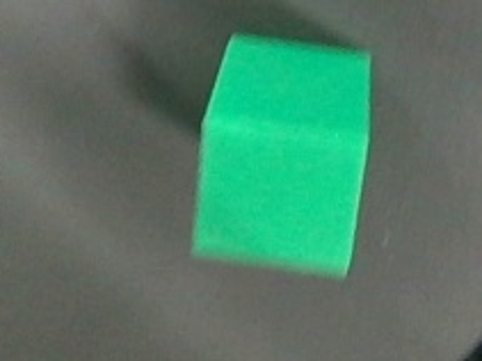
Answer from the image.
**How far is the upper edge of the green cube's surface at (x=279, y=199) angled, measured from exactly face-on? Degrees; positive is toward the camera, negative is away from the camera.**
38

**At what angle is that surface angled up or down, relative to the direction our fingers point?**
down by 10 deg

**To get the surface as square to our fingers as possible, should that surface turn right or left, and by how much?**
turn it right by 4 deg

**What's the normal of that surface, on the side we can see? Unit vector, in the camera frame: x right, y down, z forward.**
(-0.14, 0.59, -0.79)

